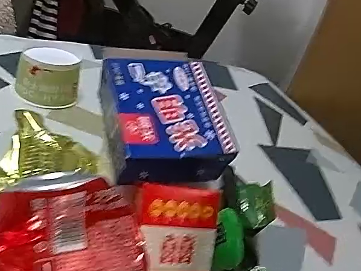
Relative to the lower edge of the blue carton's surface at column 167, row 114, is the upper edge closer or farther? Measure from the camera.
Farther.

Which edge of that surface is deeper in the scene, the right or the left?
Right.

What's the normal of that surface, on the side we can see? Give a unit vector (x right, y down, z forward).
(0.35, -0.55, -0.76)

